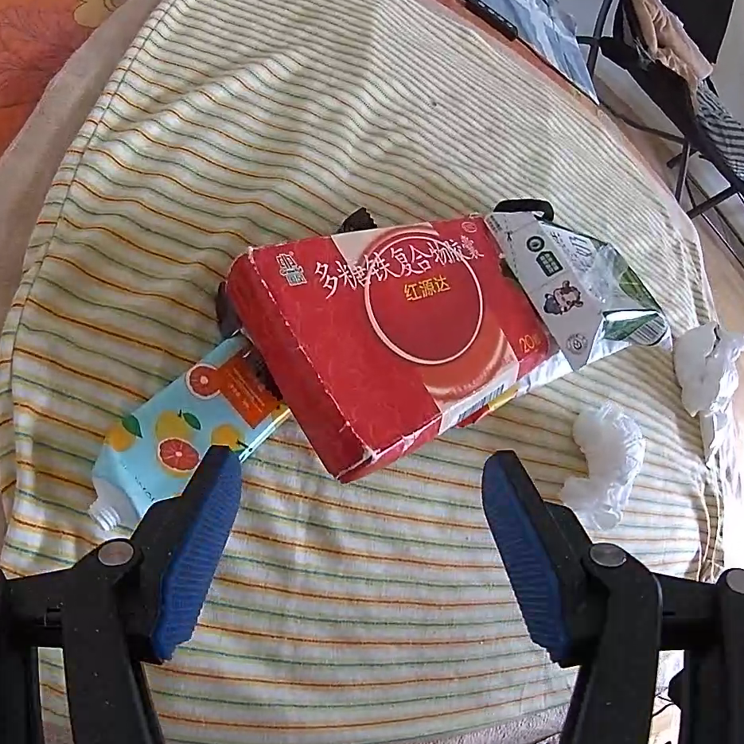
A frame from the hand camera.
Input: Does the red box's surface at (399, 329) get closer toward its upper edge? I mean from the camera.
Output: No
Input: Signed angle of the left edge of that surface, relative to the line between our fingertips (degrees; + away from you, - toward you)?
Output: -30
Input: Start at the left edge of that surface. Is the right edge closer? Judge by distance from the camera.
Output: No
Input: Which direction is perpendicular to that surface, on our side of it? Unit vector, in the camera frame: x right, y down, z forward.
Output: (0.53, -0.43, -0.73)
